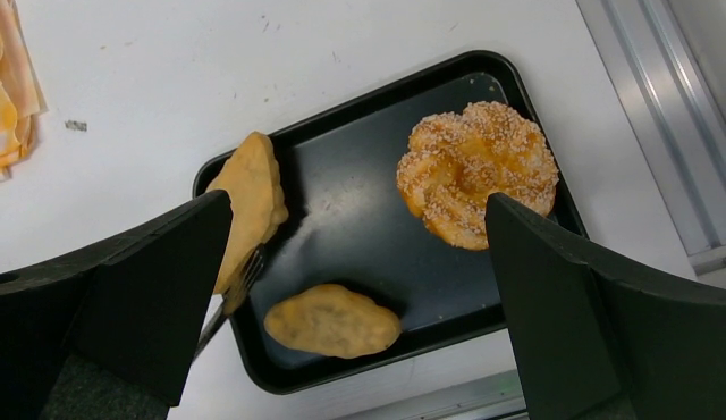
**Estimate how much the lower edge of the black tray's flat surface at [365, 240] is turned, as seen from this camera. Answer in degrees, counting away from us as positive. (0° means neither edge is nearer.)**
8

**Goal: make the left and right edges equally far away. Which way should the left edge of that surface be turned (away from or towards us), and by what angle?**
Turn it 13 deg towards us

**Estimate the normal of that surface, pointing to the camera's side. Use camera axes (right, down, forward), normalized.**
[-0.22, 0.08, -0.97]

